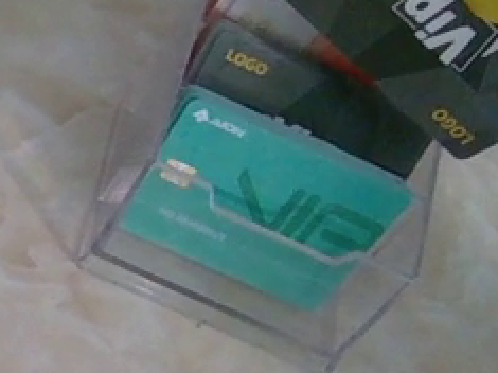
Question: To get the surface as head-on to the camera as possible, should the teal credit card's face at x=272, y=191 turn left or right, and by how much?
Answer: turn it left by 10 degrees

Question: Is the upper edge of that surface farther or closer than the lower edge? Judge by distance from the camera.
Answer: closer

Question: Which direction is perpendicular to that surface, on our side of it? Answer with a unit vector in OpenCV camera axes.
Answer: (0.14, 0.44, -0.89)

